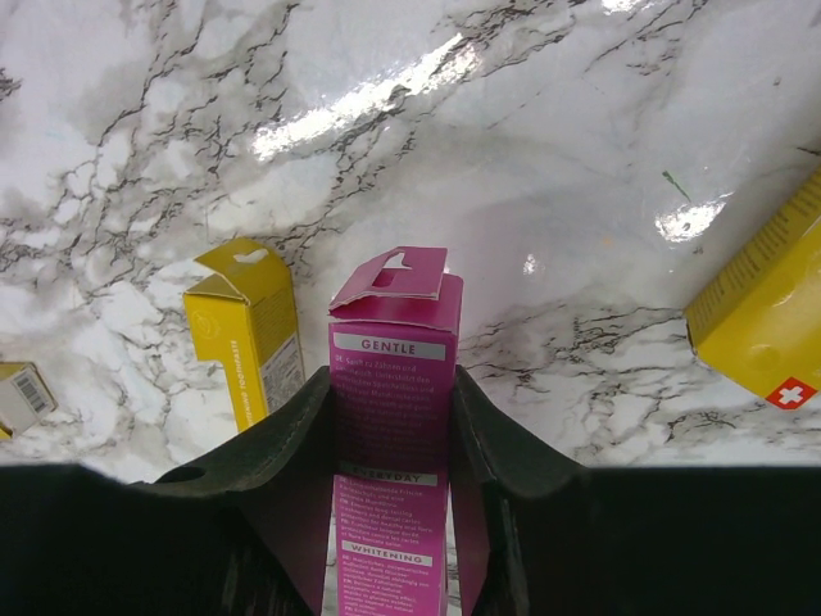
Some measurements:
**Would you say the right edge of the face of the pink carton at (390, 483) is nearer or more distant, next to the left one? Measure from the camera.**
nearer

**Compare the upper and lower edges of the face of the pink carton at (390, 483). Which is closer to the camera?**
upper

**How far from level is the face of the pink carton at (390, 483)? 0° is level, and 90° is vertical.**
8 degrees

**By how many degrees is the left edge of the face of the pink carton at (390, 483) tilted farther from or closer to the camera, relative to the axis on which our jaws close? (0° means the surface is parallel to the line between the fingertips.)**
farther by 11 degrees

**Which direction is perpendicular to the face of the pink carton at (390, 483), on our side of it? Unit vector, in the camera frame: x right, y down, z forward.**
(-0.19, 0.37, -0.91)

